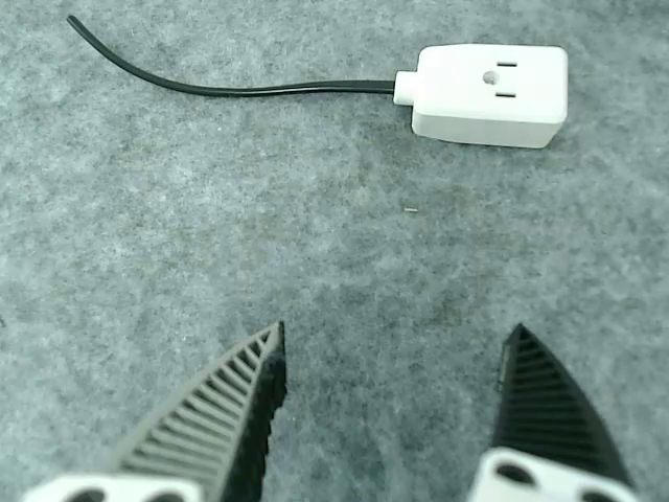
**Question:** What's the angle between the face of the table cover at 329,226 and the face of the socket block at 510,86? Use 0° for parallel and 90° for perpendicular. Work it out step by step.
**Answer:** Normal (right, down, forward): x=-0.01, y=-0.27, z=-0.96
Other normal: x=-0.09, y=-0.25, z=-0.96
Result: 5°

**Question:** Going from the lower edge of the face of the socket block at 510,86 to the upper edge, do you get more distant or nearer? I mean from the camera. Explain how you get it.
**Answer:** Normal (right, down, forward): x=-0.09, y=-0.25, z=-0.96
Result: More distant

